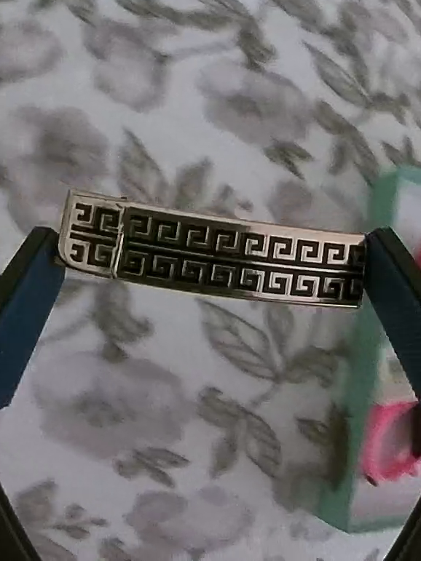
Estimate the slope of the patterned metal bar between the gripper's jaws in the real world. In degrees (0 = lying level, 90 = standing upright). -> 13 deg.
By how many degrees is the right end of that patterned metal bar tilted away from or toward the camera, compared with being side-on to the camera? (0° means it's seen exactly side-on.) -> 6 deg away.
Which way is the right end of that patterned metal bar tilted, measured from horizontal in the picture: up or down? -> Down.
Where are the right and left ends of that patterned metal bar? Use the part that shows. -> (365, 275) and (60, 229)
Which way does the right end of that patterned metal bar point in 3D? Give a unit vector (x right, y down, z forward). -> [0.99, 0.15, 0.09]
